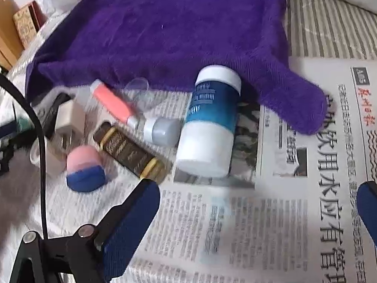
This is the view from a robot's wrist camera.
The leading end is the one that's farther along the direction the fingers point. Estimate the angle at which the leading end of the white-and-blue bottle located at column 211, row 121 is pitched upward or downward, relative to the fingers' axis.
upward by 46°
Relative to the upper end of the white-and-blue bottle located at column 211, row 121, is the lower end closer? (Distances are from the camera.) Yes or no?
yes
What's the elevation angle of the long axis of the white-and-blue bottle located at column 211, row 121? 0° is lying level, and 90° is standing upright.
3°
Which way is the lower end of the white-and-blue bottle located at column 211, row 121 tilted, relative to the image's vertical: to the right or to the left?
to the left
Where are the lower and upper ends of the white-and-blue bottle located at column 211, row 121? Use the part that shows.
column 202, row 177 and column 222, row 65
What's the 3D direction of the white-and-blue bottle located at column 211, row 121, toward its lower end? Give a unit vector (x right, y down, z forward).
(-0.19, 0.92, -0.35)
